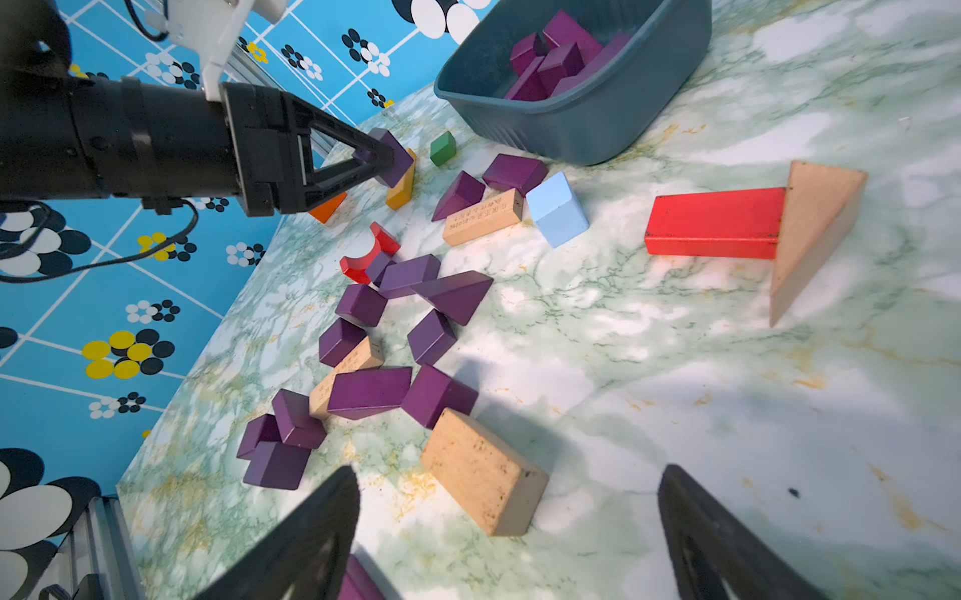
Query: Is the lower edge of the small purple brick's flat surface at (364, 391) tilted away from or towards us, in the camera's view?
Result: towards
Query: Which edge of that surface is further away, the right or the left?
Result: left
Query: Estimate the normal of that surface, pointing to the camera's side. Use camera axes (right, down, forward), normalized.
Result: x=-0.21, y=-0.59, z=-0.78
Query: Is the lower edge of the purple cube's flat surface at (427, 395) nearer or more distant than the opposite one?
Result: nearer
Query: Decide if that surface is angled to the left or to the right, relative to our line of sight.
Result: left
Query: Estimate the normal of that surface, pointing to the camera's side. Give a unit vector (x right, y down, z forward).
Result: x=-0.54, y=-0.46, z=-0.70
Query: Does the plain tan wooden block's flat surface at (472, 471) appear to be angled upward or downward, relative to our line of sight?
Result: up
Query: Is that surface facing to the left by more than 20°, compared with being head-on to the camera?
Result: yes
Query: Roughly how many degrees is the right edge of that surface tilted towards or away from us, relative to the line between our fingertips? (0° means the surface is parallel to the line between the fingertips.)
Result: towards by 31°
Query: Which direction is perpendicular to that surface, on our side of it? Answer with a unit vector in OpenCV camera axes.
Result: x=-0.56, y=-0.48, z=-0.68
